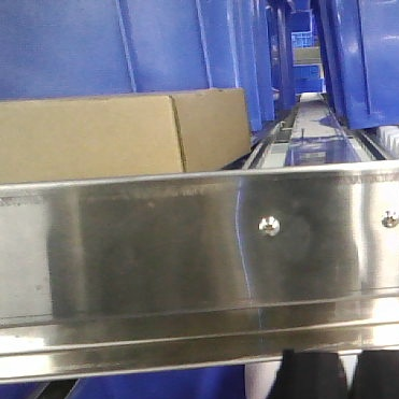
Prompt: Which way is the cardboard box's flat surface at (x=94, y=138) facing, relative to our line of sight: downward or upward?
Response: Down.

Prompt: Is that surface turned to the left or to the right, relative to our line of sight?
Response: Left.

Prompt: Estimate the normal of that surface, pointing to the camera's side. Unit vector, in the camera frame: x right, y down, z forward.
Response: (-0.29, 0.25, -0.92)

